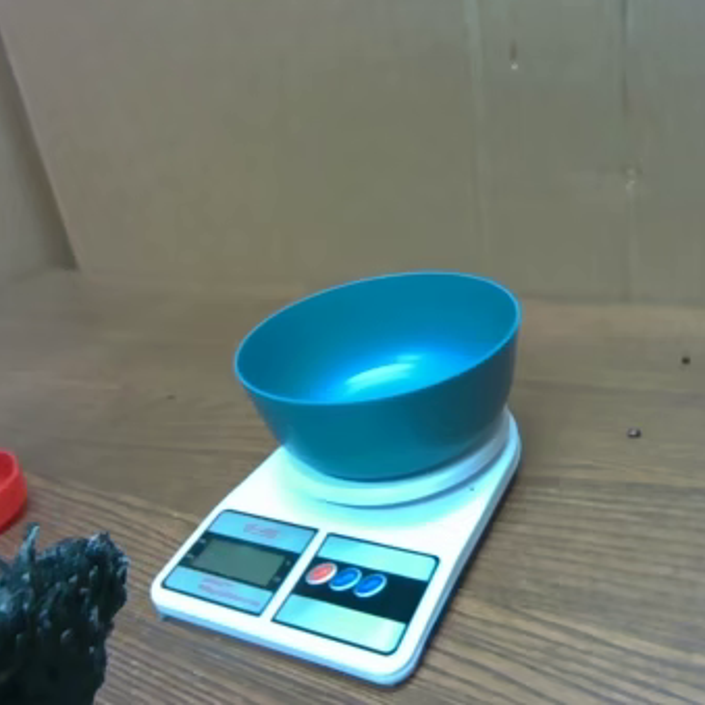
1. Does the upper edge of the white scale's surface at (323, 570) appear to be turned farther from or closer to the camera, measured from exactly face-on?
Farther from the camera
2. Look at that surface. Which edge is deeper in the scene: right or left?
The left edge
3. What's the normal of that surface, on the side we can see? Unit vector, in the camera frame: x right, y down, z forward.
x=-0.25, y=-0.83, z=-0.50
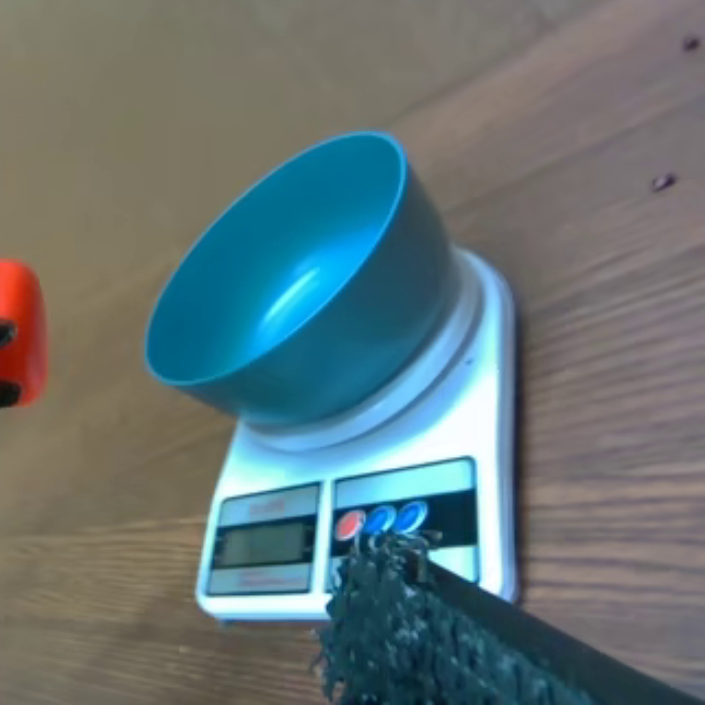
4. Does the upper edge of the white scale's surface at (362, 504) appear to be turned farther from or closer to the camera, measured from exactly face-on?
Farther from the camera
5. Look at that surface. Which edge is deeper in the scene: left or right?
The left edge
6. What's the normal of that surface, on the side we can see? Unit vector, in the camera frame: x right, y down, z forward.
x=-0.59, y=-0.52, z=-0.62
